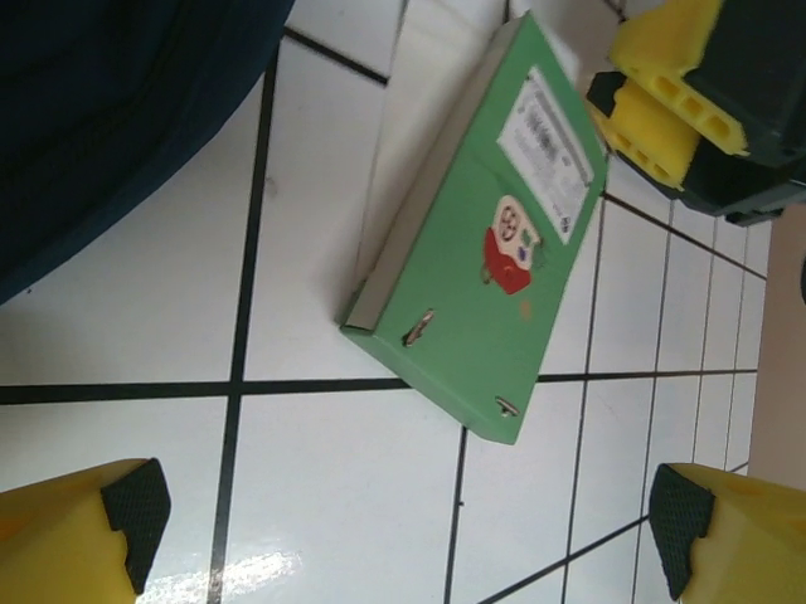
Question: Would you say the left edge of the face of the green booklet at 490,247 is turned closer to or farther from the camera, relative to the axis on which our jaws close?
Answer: Closer

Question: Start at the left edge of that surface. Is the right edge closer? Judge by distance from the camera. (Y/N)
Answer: N

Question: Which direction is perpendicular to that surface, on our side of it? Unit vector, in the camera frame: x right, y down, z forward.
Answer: (0.68, 0.04, -0.73)

